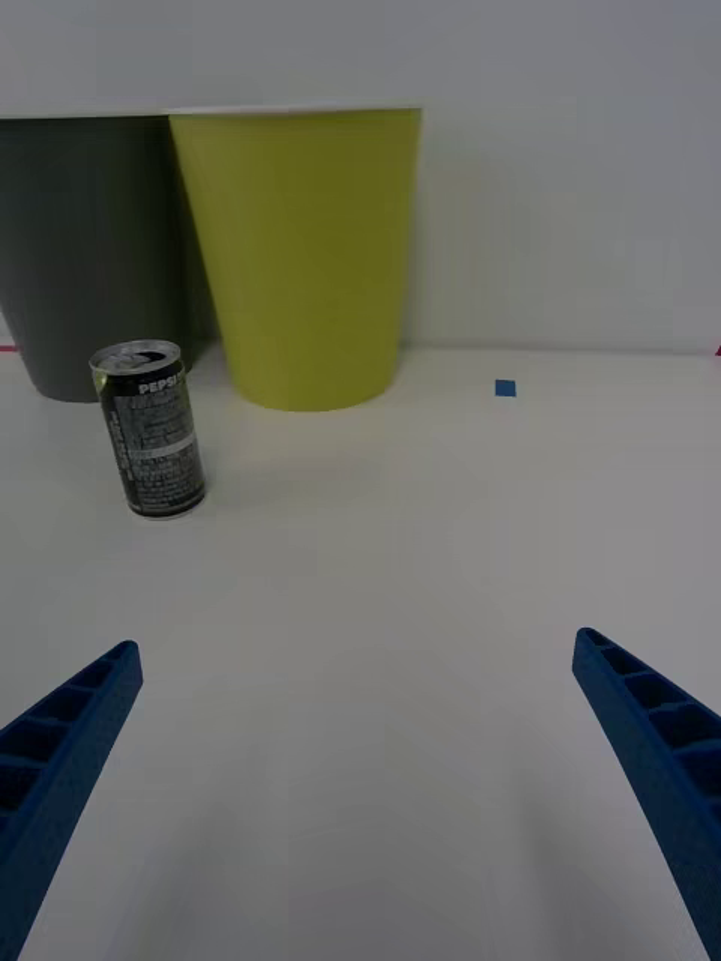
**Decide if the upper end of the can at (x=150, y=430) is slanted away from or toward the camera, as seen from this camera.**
Toward.

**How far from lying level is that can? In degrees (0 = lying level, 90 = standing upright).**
88°.

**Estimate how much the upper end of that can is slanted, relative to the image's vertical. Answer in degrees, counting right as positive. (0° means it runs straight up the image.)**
-12

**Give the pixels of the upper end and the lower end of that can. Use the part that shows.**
(x=131, y=341) and (x=168, y=517)

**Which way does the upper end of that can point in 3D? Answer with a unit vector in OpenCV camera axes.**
x=-0.01, y=-0.86, z=-0.50

